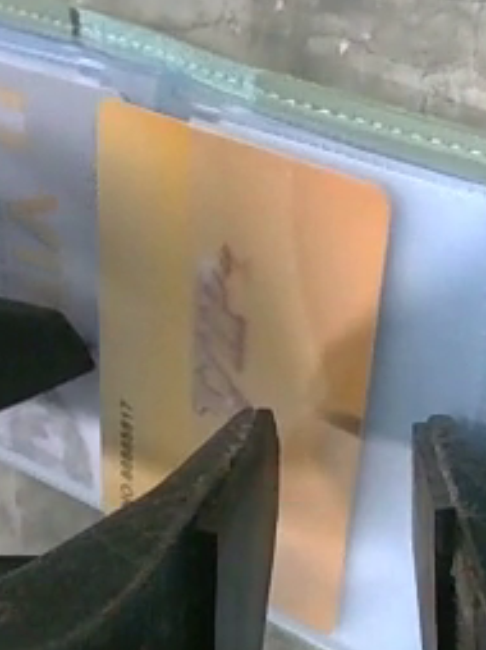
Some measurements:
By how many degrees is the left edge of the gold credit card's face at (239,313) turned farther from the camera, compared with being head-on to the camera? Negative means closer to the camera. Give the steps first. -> Normal (right, down, forward): x=-0.63, y=0.35, z=-0.70
Result: 42
